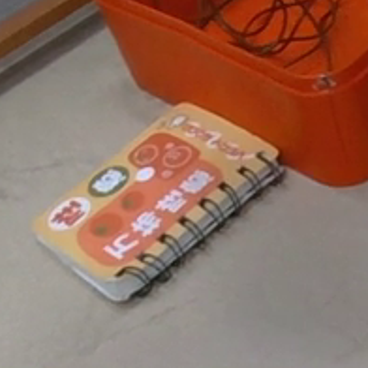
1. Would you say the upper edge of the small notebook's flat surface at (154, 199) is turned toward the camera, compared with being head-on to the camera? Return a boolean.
false
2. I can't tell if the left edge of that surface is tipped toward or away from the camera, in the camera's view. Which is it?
away
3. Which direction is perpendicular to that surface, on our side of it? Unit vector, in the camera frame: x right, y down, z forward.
(-0.37, -0.72, -0.59)
